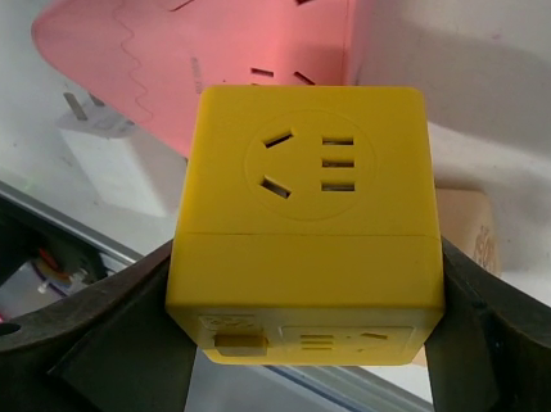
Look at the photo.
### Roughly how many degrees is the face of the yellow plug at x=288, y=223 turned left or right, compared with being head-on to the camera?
left by 4 degrees

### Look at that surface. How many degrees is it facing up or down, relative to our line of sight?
up by 25 degrees

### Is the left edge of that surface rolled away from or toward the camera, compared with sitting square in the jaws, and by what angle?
toward by 1 degree

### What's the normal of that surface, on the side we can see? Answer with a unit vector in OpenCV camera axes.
x=-0.08, y=-0.46, z=-0.89

